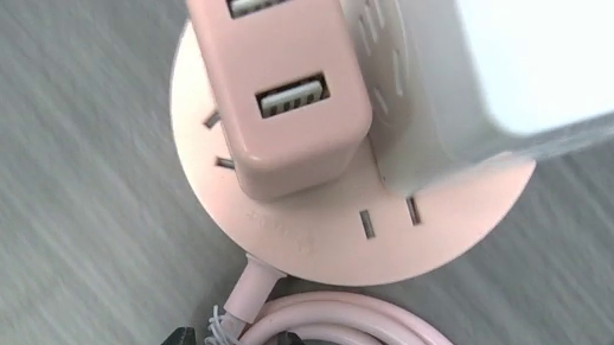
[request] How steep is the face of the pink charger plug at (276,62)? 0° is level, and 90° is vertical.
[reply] 3°
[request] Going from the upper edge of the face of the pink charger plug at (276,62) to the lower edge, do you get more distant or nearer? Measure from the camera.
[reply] nearer
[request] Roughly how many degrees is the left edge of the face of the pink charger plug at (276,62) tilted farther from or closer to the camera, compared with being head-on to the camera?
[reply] 0°
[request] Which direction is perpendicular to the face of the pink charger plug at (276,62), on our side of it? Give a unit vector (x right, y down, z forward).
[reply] (0.07, -0.12, -0.99)
